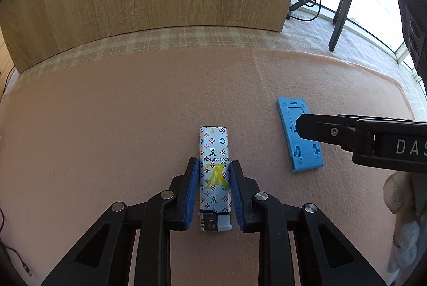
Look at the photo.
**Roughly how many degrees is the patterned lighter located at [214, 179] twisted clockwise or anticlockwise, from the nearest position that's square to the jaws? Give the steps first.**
Ends: upper [214, 126]; lower [214, 231]
Axis, lower to upper (right, down, forward): x=0.00, y=-0.95, z=0.30
Fingers: x=0.00, y=-0.39, z=0.92
Result: 0°

